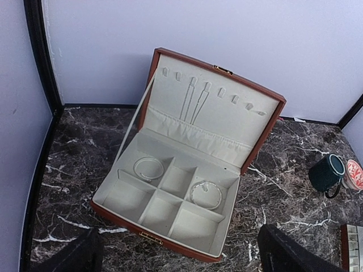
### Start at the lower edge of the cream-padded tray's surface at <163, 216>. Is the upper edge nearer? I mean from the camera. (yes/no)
no

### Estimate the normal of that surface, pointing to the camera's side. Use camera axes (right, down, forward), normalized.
[0.19, -0.60, -0.78]

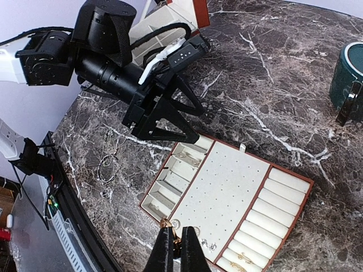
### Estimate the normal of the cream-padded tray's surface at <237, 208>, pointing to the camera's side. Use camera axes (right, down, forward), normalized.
[-0.43, -0.41, -0.80]

